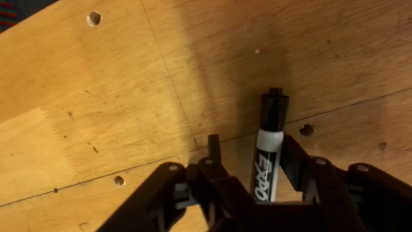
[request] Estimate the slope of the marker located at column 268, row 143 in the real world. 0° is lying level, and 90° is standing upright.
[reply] 5 degrees
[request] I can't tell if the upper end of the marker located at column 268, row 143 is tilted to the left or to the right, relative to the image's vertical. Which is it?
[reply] right
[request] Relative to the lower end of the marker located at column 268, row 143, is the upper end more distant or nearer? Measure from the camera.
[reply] nearer
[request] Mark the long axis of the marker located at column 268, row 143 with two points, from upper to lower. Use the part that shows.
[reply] column 277, row 87 and column 259, row 201
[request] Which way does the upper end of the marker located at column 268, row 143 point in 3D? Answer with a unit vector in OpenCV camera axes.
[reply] [0.10, -0.98, -0.15]
